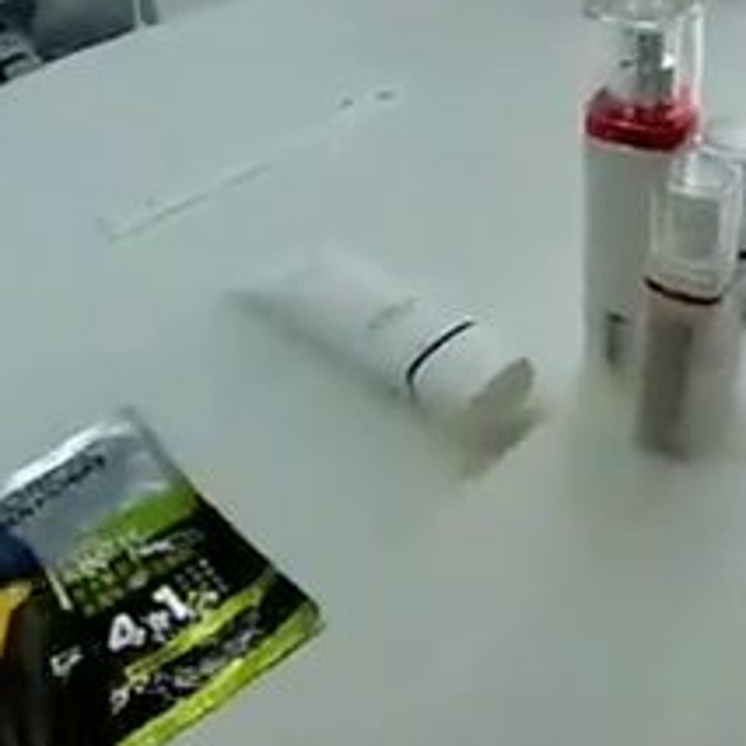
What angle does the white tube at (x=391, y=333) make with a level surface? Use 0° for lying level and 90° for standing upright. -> 7°
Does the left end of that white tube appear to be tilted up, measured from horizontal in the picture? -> yes
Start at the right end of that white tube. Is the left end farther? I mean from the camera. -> yes
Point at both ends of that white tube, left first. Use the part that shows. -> (x=259, y=262) and (x=524, y=402)
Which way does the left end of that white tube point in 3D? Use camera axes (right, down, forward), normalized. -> (-0.59, -0.36, 0.72)
